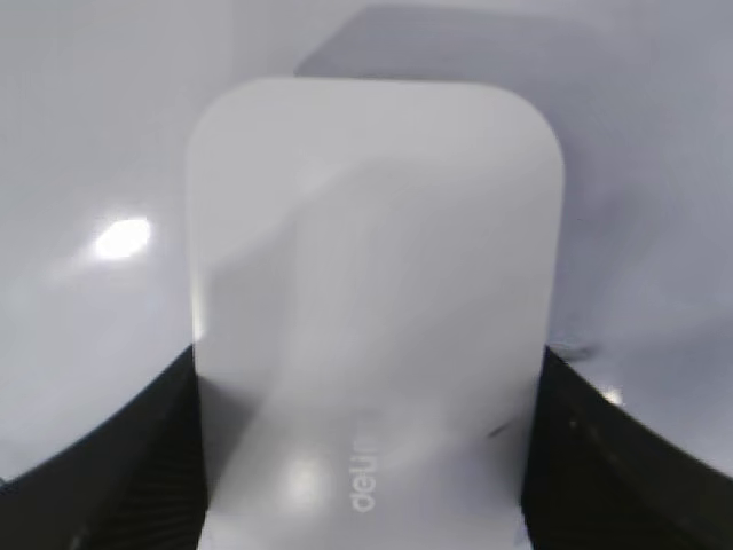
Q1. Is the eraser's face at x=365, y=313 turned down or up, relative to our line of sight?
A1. Down.

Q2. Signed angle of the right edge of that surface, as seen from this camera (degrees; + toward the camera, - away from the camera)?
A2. 0

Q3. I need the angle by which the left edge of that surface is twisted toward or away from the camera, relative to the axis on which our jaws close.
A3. 1 degree away.

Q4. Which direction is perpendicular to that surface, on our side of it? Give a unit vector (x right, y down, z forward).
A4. [0.00, 0.25, -0.97]

